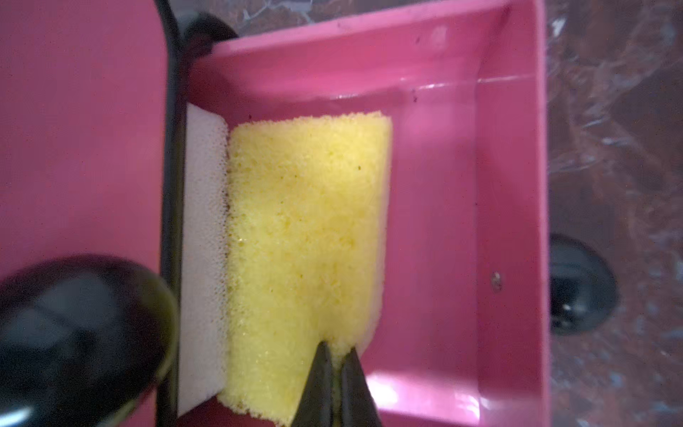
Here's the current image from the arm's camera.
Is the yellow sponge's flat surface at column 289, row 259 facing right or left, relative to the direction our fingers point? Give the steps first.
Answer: Normal (right, down, forward): [-0.10, -0.07, -0.99]
Fingers: [-0.02, -0.44, 0.90]
Result: Left.
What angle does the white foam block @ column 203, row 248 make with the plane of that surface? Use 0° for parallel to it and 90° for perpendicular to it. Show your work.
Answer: Ends: upper column 207, row 107; lower column 199, row 408
Axis, lower to upper (right, down, forward): [0.01, -1.00, 0.03]
Other normal: [-0.10, -0.07, -0.99]
Result: 2°.
